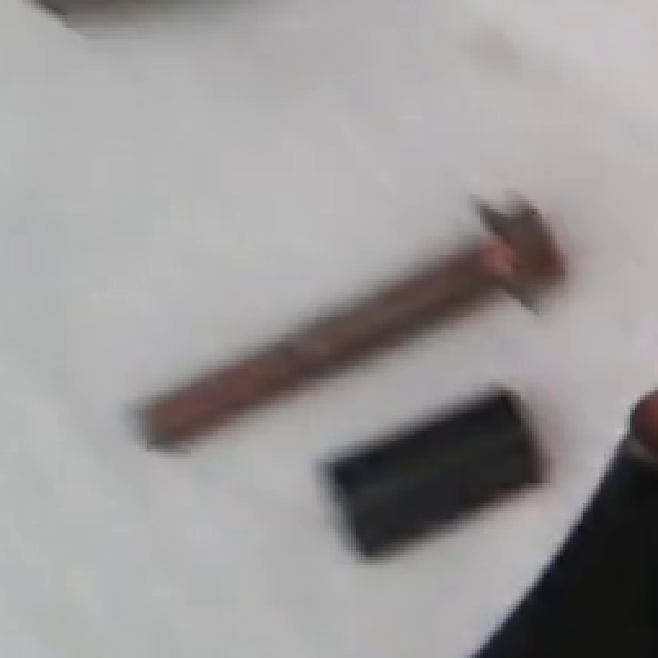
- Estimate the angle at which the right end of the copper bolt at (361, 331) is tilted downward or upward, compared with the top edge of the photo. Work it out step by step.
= Ends: right (554, 240); left (145, 433)
Result: Up by 25 deg.
